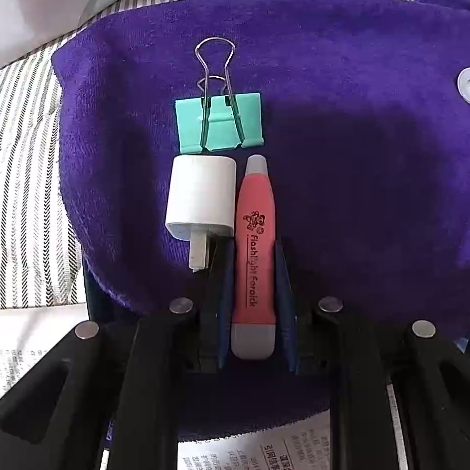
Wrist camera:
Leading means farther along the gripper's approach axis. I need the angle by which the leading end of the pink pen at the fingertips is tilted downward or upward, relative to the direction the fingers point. up by 45 degrees
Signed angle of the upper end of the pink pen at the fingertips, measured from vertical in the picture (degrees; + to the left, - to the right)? 0
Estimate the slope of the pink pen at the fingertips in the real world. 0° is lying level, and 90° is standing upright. 1 degree
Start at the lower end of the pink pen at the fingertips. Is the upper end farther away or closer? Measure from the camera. farther away
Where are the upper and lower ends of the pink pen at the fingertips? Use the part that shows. (x=254, y=155) and (x=254, y=359)
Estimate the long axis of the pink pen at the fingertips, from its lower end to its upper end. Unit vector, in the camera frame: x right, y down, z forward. x=0.02, y=-0.96, z=0.29
